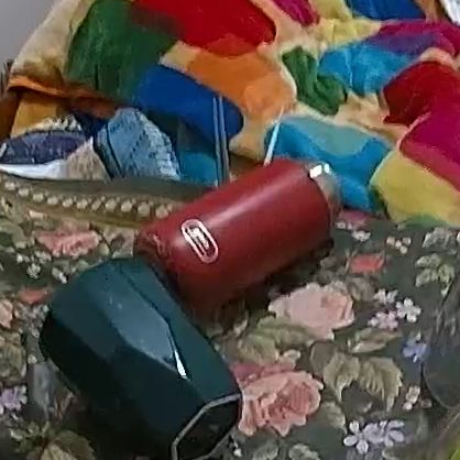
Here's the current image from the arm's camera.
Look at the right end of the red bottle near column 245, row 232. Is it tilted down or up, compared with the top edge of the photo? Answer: up
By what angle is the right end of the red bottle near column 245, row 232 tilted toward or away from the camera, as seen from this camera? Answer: 31 deg away
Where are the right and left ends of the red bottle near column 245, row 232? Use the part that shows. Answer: column 337, row 179 and column 154, row 285
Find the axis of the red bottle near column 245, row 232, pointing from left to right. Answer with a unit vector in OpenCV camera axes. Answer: (0.76, -0.43, 0.49)
